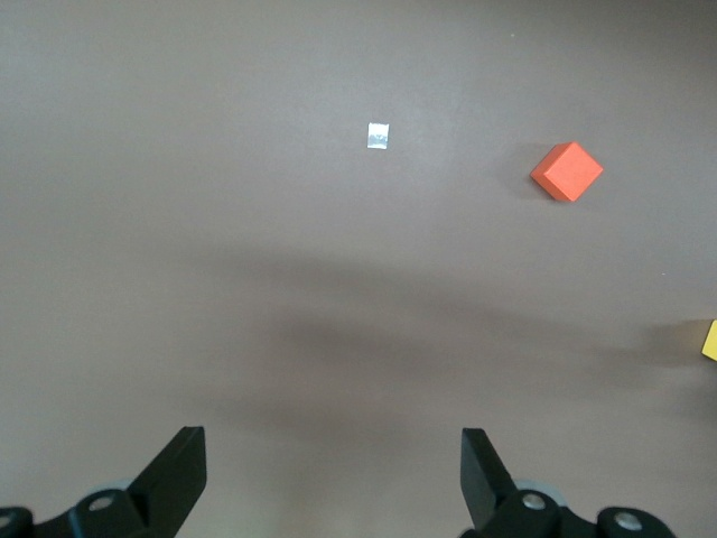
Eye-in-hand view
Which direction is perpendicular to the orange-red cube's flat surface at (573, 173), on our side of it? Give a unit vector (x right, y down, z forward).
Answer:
[-0.10, 0.19, -0.98]
